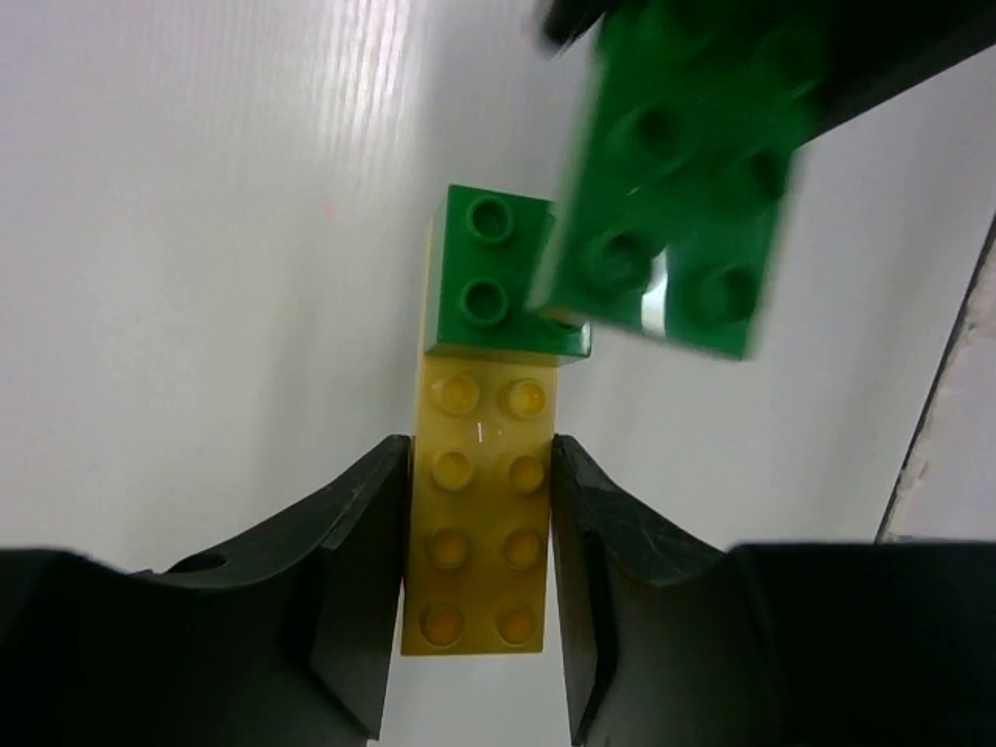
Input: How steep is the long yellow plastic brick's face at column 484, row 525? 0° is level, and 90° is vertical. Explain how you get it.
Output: Normal (right, down, forward): x=0.15, y=-0.04, z=-0.99
Up: x=0.19, y=0.26, z=-0.95
Result: 18 deg
